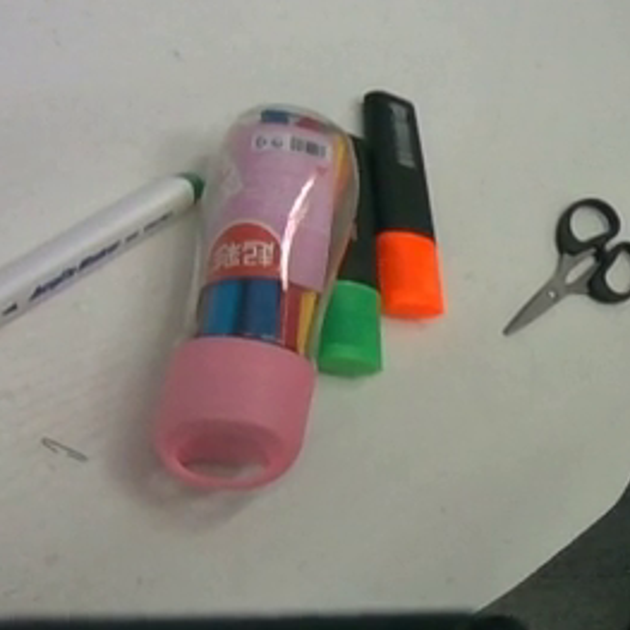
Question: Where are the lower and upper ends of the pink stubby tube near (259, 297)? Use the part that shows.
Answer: (216, 489) and (301, 110)

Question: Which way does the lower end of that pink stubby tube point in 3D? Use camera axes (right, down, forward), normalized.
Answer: (-0.16, 0.89, -0.44)

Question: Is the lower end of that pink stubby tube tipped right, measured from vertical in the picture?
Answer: no

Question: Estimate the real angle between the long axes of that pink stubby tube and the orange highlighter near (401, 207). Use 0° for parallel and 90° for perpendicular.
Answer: 14 degrees

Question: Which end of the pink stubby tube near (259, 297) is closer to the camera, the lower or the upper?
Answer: lower

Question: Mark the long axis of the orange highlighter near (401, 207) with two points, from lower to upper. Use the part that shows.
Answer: (416, 319) and (386, 91)

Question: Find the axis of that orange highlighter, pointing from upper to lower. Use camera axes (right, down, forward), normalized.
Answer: (0.08, 0.91, -0.42)

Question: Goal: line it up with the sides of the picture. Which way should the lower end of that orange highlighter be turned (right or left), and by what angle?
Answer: turn it left by 8 degrees

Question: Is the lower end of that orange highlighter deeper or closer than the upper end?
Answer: closer

